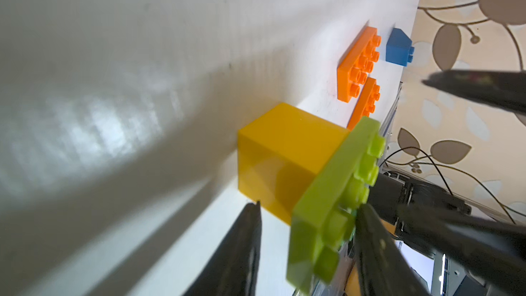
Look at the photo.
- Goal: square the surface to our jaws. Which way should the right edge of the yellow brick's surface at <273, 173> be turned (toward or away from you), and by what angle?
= Turn it away from me by 28°.
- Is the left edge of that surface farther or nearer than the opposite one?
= Farther.
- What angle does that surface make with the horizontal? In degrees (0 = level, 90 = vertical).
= 88°.
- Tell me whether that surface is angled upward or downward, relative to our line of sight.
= Down.
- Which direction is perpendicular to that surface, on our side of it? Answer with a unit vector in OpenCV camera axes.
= x=-0.61, y=0.46, z=-0.64
